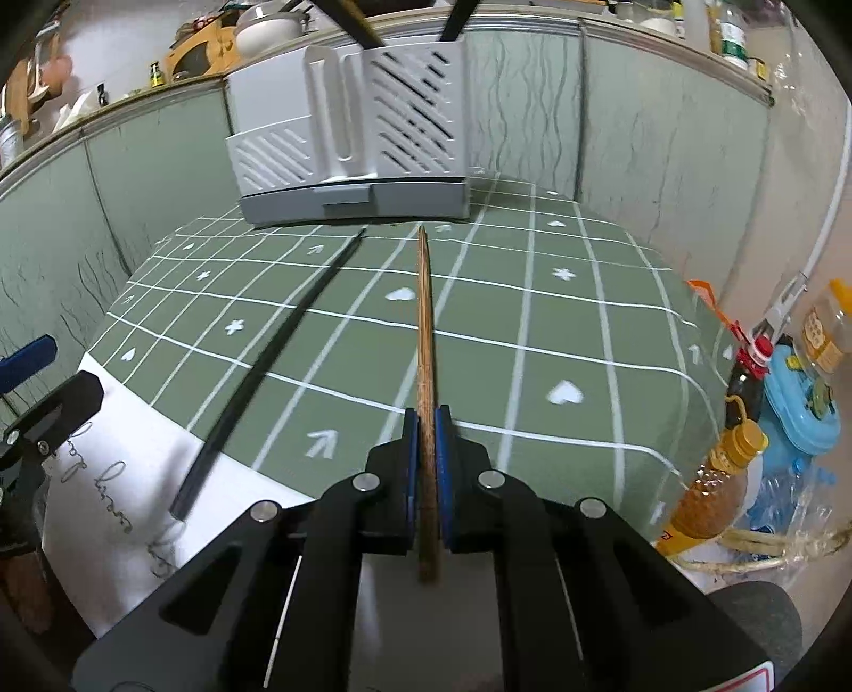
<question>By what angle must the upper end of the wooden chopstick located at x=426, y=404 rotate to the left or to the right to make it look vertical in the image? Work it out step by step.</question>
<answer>Ends: upper x=423, y=224; lower x=428, y=582
Result: Turn it 1° to the right.</answer>
